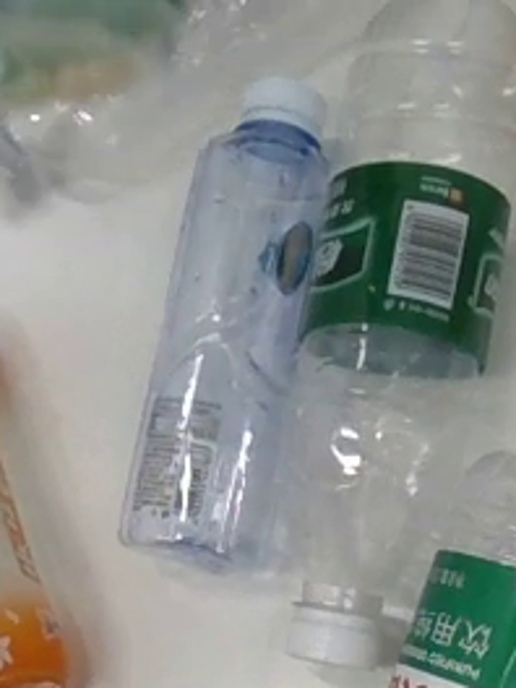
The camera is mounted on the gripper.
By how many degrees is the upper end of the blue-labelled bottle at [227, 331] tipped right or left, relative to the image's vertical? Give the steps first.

Ends: upper [276, 76]; lower [183, 562]
Result: right by 11 deg

